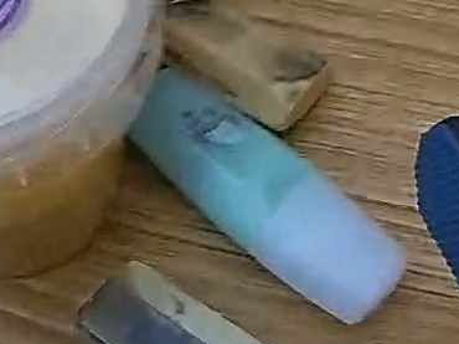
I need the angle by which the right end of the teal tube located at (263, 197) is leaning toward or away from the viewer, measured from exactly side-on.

9 degrees toward the viewer

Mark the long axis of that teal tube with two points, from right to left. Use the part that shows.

(384, 302) and (143, 88)

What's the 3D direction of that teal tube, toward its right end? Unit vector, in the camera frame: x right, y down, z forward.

x=0.72, y=0.66, z=-0.21

